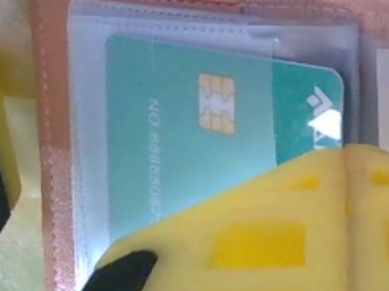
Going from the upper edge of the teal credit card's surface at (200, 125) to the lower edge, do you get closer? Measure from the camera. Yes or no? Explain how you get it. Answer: Normal (right, down, forward): x=-0.61, y=0.31, z=-0.73
Result: no
